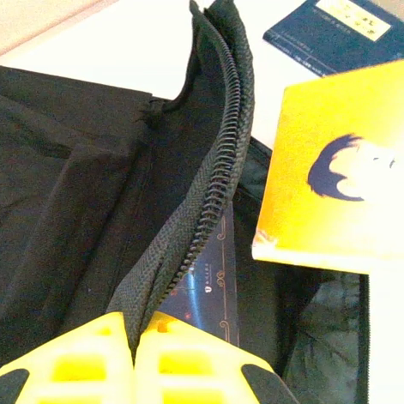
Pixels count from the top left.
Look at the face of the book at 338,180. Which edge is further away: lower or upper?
the upper edge
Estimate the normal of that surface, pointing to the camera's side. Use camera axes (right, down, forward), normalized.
(-0.38, -0.45, -0.81)
